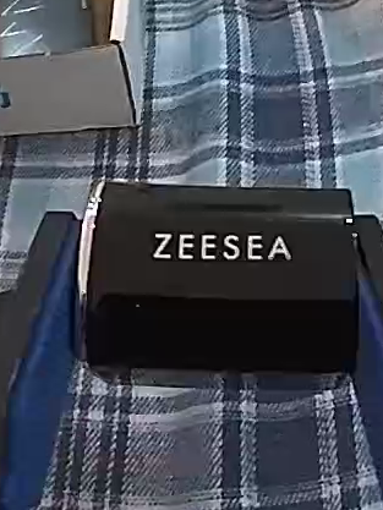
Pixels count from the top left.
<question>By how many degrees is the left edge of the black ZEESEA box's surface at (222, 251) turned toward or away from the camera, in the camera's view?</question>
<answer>away by 2 degrees</answer>
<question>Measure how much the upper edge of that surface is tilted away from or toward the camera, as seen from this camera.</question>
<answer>away by 28 degrees</answer>
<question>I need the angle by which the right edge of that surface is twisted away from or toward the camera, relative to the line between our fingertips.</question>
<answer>toward by 3 degrees</answer>
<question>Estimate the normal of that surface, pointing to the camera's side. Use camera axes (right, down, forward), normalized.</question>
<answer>[-0.06, -0.47, -0.88]</answer>
